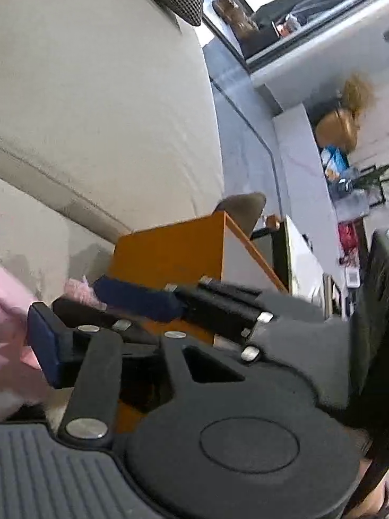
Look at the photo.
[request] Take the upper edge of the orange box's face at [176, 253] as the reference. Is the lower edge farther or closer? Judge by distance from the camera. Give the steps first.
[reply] Normal (right, down, forward): [-0.47, -0.44, -0.76]
Result: Closer
